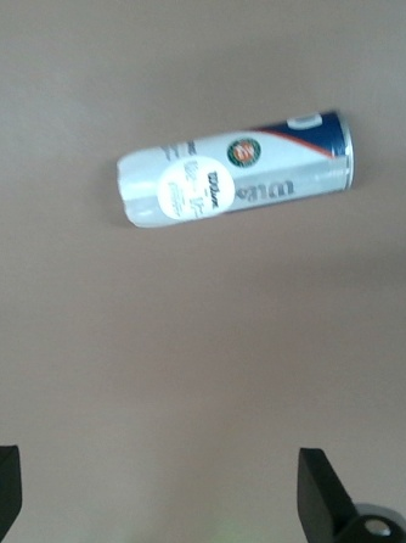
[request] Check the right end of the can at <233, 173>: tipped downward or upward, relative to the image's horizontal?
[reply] upward
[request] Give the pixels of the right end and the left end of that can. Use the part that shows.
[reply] <352, 147> and <121, 198>
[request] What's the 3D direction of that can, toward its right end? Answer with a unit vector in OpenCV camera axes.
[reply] [0.98, -0.20, -0.05]
